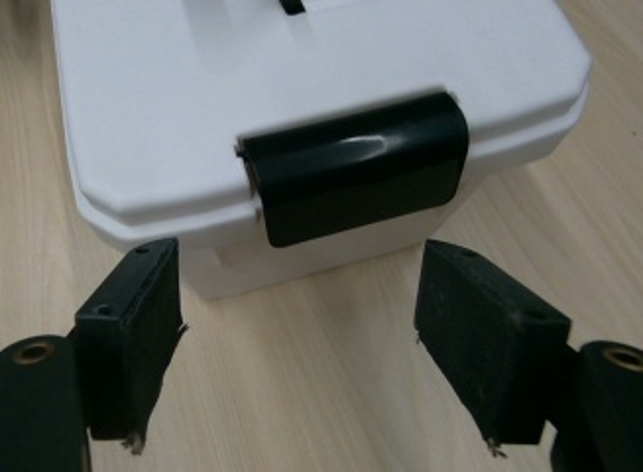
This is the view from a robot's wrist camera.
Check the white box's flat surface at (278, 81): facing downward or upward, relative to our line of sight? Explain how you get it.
Normal (right, down, forward): (0.10, -0.35, -0.93)
Result: Up.

